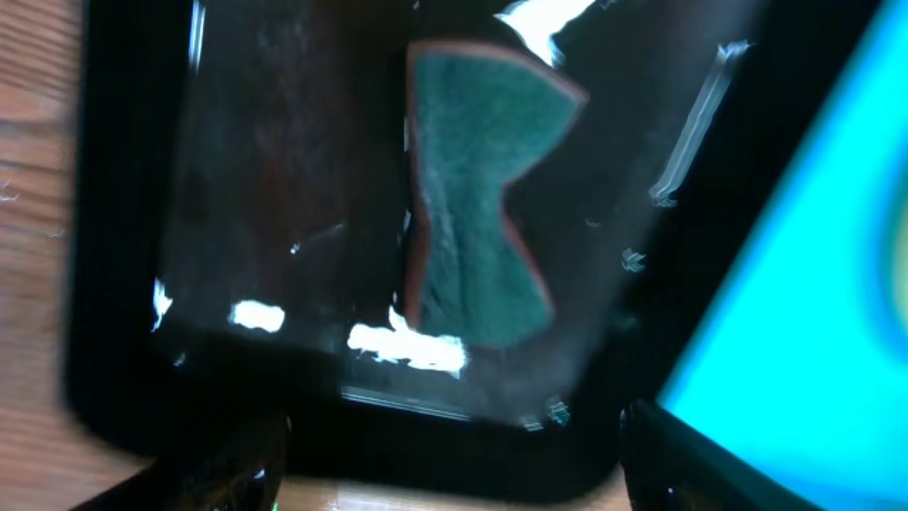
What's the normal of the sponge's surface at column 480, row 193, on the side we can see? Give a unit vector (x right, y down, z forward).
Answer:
(0.10, 0.37, -0.92)
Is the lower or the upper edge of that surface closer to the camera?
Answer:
upper
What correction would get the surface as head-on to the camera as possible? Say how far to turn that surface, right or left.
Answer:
turn it left by 9 degrees
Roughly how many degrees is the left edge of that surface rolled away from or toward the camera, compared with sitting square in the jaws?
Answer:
toward by 6 degrees
